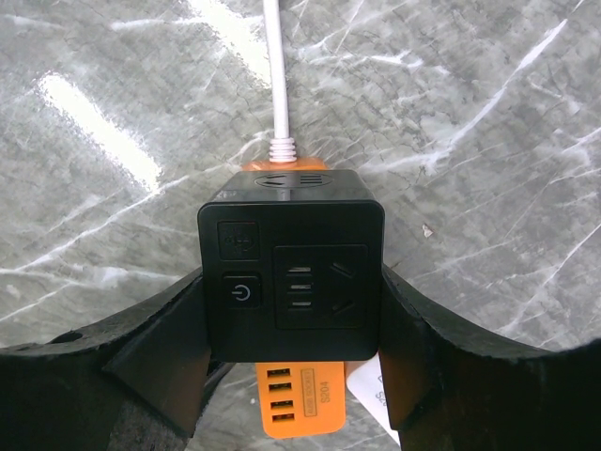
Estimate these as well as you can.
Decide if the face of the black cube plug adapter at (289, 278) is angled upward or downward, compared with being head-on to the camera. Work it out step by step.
Normal (right, down, forward): (-0.02, 0.24, -0.97)
Result: down

